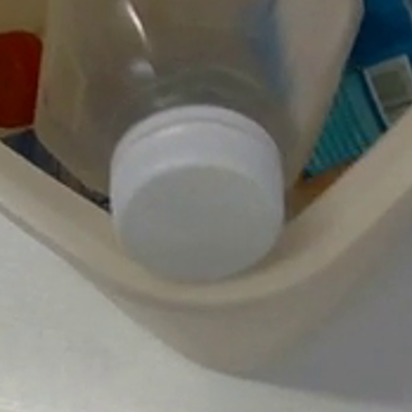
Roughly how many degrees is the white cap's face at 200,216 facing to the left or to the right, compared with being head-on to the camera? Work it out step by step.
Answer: Normal (right, down, forward): [0.01, 0.65, -0.76]
Result: 0 deg
